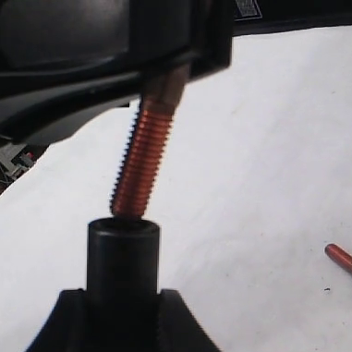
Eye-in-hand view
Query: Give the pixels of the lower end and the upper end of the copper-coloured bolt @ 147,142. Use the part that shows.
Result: 125,219 and 171,60
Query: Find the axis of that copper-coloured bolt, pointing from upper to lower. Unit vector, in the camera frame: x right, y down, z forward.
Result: [-0.29, 0.93, 0.21]
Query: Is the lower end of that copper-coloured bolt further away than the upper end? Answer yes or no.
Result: Yes.
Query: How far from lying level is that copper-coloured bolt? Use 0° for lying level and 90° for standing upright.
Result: 37°.
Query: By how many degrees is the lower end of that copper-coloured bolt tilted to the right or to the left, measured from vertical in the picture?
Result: To the left by 16°.
